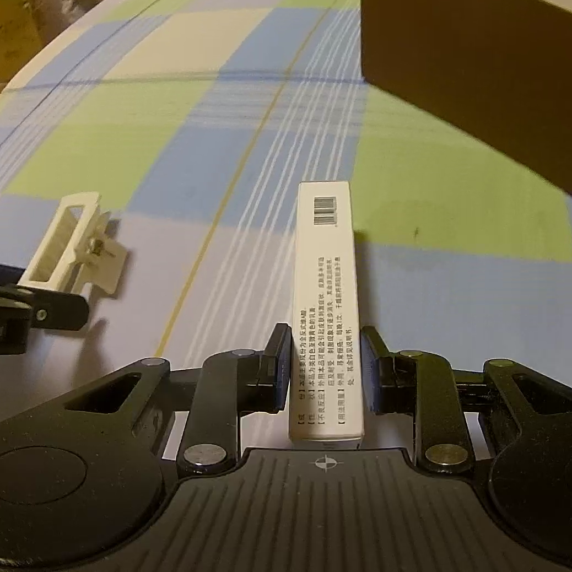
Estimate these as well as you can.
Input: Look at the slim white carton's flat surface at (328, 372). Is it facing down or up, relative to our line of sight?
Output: Up.
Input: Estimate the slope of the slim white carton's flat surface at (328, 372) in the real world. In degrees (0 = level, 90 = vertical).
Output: 5°.
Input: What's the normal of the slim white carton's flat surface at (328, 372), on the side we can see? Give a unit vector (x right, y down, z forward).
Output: (-0.12, -0.59, -0.79)
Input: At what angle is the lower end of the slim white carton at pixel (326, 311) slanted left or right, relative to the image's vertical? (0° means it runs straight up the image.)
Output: Right by 1°.
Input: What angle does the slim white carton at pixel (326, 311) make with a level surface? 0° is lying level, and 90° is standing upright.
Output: 3°.
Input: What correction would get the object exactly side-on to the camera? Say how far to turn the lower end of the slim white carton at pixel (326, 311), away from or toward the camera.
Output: Turn it away from the camera by 35°.
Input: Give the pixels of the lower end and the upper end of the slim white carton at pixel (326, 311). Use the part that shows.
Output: (328, 441) and (323, 181)
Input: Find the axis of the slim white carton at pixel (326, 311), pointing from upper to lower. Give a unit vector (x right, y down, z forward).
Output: (-0.04, 0.82, -0.57)
